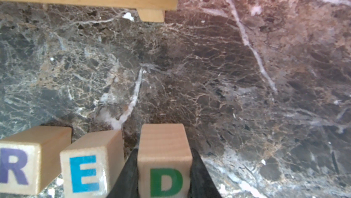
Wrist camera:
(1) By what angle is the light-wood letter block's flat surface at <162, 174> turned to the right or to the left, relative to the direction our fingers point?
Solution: 4° right
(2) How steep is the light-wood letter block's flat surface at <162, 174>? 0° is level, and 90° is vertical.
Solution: 15°
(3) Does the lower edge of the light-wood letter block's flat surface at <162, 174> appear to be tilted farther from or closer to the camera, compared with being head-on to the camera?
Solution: farther
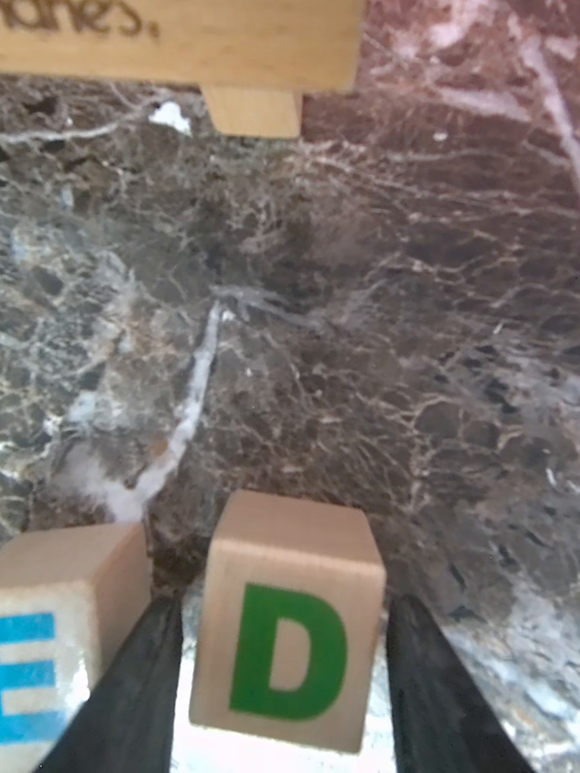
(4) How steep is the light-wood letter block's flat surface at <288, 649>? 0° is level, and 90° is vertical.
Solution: 2°
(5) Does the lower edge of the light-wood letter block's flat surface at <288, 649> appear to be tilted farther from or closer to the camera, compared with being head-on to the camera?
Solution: farther
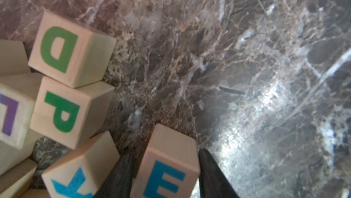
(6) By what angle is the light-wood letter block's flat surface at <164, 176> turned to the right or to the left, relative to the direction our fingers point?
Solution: 5° left
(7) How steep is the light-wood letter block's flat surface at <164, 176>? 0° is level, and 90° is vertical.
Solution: 1°
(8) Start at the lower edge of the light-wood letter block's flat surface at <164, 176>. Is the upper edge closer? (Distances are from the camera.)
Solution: yes
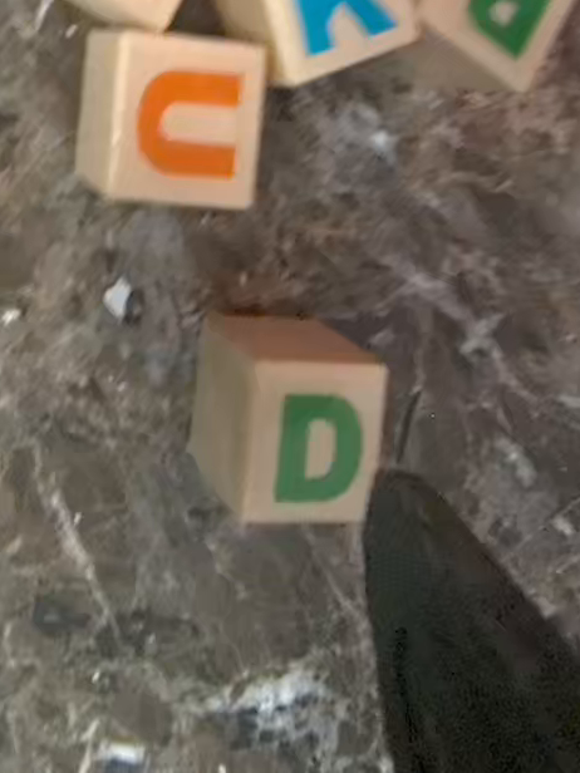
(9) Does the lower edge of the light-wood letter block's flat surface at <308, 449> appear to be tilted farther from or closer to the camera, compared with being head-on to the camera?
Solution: farther
